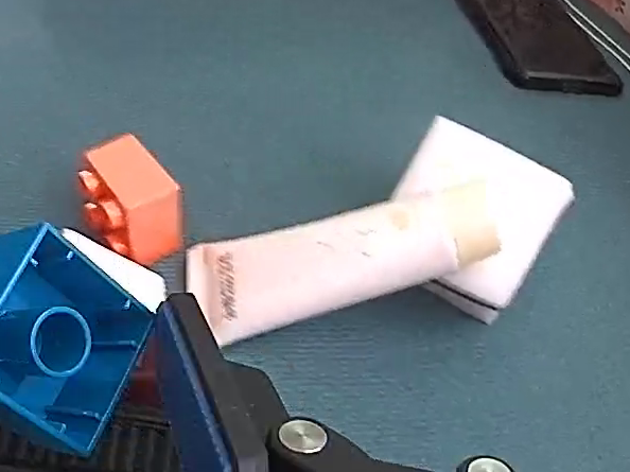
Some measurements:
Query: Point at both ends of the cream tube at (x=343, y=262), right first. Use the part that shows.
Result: (x=493, y=214) and (x=190, y=302)
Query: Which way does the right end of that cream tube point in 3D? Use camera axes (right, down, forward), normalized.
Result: x=0.94, y=-0.26, z=-0.22
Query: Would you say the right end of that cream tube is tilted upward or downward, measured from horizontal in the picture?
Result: up
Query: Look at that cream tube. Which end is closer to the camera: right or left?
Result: right
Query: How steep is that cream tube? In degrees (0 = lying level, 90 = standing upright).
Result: 29°
